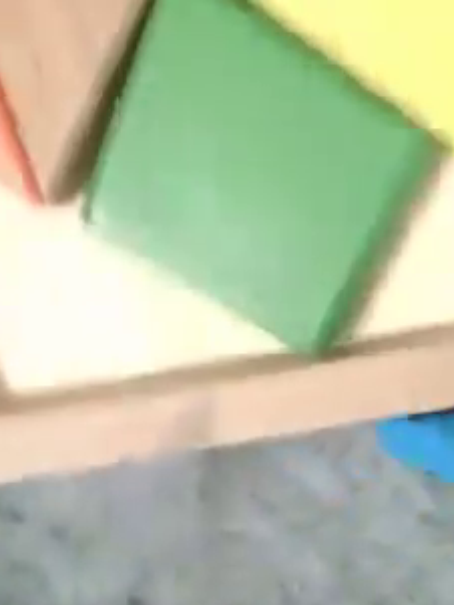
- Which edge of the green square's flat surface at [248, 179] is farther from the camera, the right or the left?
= left
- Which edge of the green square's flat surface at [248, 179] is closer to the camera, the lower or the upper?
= upper
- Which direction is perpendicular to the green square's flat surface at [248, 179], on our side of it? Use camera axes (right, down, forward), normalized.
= (-0.37, 0.27, -0.89)
